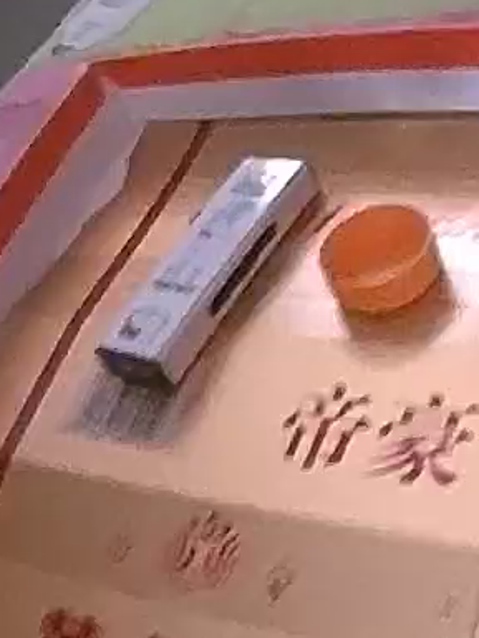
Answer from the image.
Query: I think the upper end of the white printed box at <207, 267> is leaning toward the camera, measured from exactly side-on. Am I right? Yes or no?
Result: No.
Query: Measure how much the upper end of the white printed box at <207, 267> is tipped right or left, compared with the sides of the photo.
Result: Right by 36 degrees.
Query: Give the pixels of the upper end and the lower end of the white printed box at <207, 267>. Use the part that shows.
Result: <293, 153> and <125, 384>
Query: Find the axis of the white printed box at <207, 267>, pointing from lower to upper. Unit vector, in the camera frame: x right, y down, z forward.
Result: (0.50, -0.73, 0.46)
